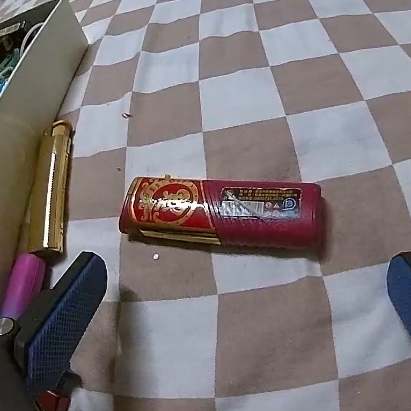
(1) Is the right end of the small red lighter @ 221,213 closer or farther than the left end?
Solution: Closer.
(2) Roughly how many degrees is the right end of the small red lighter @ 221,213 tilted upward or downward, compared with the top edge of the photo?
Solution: 3° down.
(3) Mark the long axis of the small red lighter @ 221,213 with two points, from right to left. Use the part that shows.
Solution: 324,217 and 119,205
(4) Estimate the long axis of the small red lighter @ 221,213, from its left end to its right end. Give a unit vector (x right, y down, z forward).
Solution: x=0.94, y=0.05, z=-0.33
